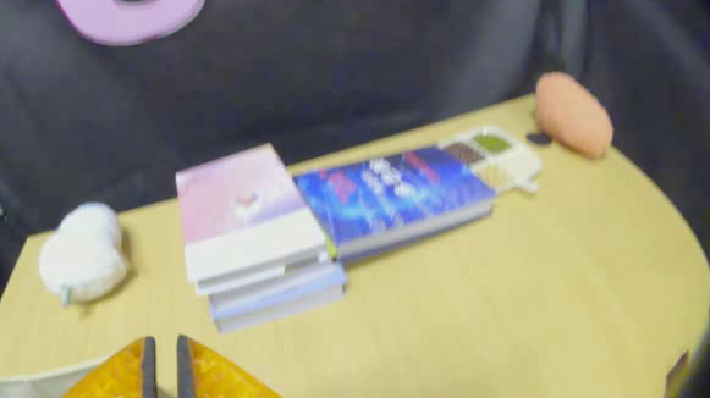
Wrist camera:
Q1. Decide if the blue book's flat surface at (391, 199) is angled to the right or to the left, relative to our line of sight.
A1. right

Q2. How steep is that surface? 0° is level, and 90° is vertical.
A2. 8 degrees

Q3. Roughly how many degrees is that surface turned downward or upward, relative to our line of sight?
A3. 54 degrees up

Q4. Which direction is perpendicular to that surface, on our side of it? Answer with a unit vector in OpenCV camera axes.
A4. (0.08, -0.80, -0.59)

